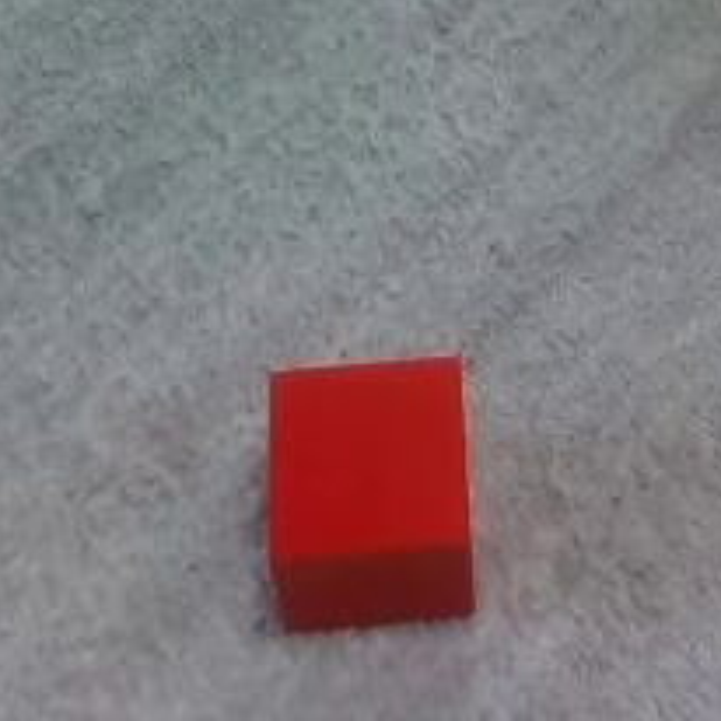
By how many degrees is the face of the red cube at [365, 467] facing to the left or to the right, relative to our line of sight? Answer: 5 degrees to the left.
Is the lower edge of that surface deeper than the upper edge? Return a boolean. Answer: False
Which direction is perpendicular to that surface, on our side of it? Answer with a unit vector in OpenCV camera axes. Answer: [-0.09, -0.44, -0.89]
